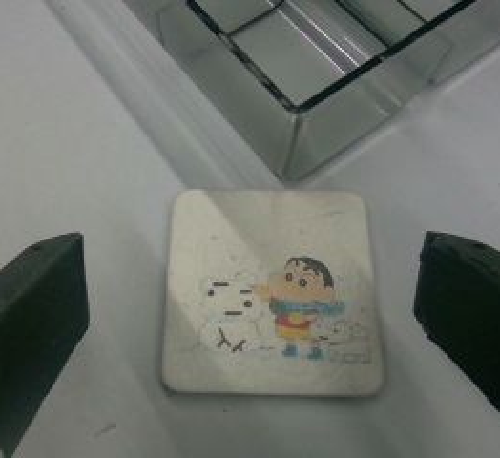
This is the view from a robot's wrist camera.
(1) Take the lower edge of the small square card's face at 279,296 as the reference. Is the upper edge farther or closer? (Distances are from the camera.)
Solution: farther
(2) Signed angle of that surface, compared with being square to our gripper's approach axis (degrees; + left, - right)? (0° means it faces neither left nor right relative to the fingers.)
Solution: 4
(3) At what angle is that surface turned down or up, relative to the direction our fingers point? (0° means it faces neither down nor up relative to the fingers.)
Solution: 41° up
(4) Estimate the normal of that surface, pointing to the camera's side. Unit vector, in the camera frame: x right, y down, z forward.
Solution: x=0.03, y=-0.38, z=-0.92
